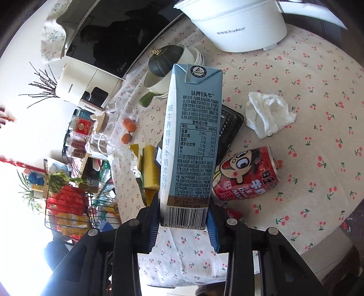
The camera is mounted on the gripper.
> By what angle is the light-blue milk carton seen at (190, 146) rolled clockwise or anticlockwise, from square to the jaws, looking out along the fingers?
4 degrees clockwise.
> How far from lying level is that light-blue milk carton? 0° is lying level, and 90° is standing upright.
17 degrees.
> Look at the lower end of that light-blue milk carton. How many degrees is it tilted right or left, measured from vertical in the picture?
5 degrees left.
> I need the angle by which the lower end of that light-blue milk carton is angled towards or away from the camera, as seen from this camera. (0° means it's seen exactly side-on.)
4 degrees away.
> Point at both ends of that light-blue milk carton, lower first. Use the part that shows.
(183, 228) and (197, 65)
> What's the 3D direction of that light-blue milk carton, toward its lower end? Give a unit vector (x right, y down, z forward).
x=-0.08, y=1.00, z=0.06
